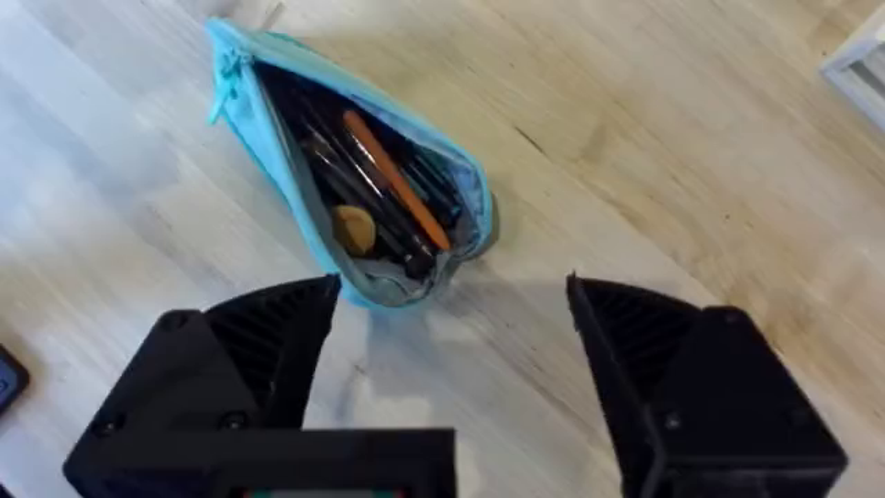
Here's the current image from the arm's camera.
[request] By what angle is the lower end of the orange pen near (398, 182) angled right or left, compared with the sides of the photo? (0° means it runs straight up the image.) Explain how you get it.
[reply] Ends: lower (448, 250); upper (346, 111)
Result: 36 degrees right
